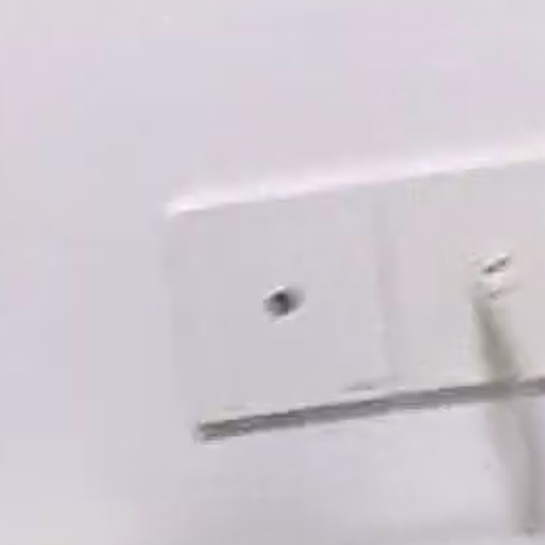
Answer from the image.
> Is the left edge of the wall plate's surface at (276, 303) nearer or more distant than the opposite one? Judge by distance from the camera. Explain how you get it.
Normal (right, down, forward): x=-0.14, y=0.05, z=-0.99
Result: more distant
